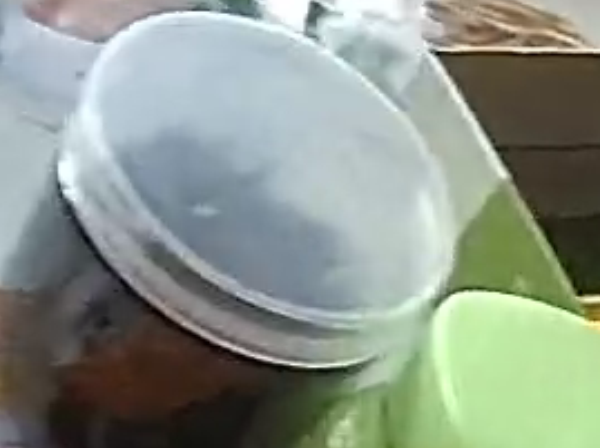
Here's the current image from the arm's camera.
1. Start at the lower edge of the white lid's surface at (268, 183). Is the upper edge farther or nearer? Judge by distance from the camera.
Farther
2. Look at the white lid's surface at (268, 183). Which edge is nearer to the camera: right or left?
Left
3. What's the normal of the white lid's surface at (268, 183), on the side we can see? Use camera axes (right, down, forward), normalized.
x=0.44, y=-0.62, z=-0.65
